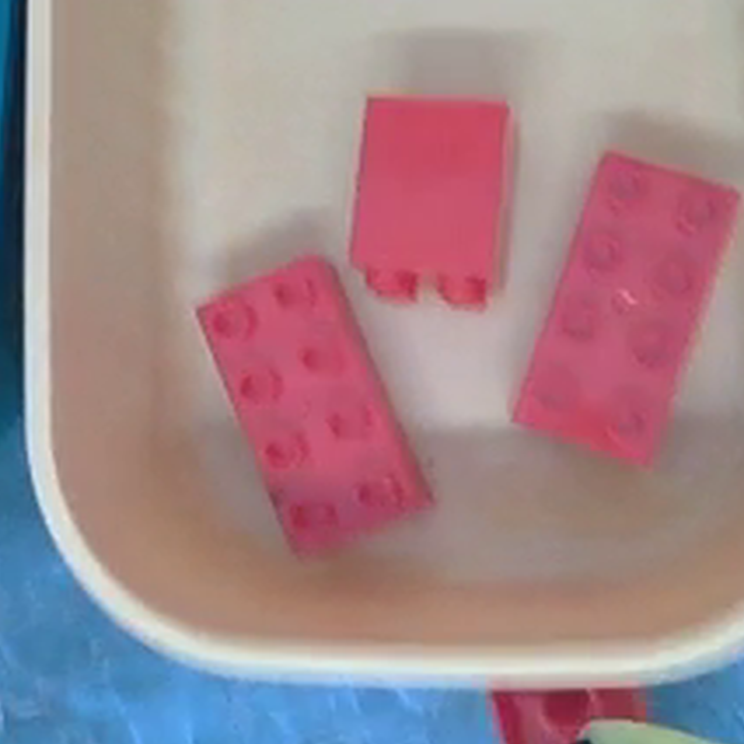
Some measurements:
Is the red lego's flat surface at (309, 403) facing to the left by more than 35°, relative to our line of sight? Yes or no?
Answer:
No.
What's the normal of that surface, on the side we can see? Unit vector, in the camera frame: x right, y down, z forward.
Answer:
[-0.20, -0.06, -0.98]
